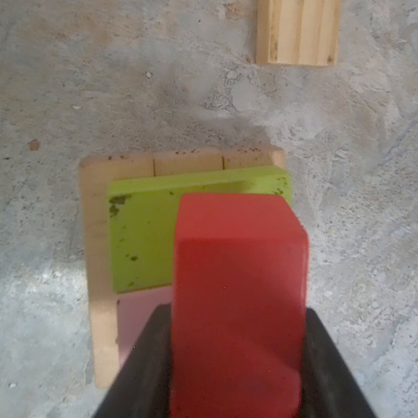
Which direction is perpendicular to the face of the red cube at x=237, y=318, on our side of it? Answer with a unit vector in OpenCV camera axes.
[0.02, 0.29, -0.96]

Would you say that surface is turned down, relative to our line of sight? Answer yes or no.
Yes

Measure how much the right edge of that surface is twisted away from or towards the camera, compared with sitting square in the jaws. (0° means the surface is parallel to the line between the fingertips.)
3 degrees away

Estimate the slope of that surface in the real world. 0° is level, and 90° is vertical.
11 degrees

